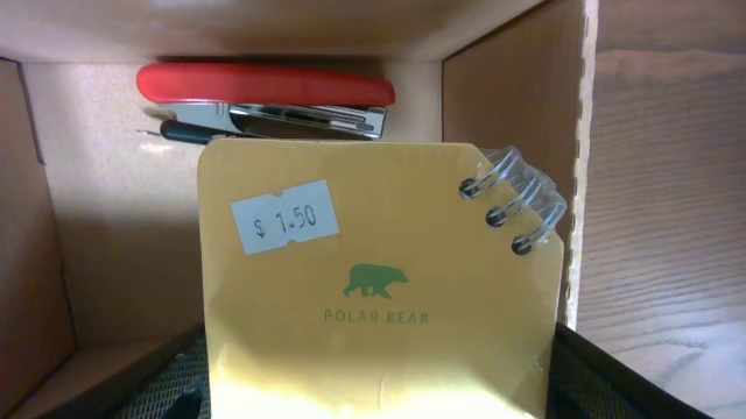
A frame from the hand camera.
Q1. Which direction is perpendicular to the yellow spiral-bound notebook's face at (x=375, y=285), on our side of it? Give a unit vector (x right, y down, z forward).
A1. (0.01, 0.10, -0.99)

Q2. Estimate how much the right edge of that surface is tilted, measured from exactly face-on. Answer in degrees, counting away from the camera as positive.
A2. 1

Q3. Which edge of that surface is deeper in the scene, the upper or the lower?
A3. lower

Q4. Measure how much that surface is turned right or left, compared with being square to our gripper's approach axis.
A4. right by 1°

